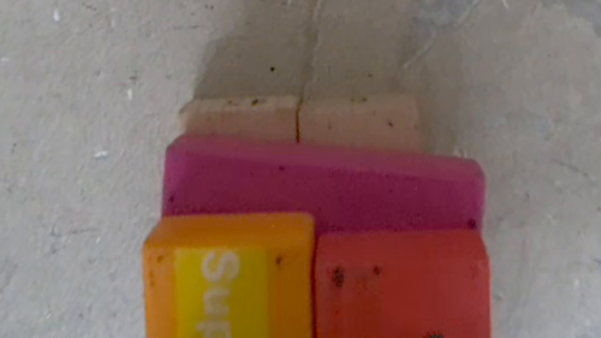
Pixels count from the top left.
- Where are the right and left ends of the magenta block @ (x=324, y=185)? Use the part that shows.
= (x=484, y=205) and (x=164, y=166)
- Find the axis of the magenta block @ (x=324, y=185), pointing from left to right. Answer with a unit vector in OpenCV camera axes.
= x=0.99, y=0.11, z=-0.09
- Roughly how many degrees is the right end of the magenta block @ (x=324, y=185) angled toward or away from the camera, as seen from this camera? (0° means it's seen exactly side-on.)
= toward the camera by 3°
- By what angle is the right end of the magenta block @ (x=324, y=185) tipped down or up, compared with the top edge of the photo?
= down by 7°
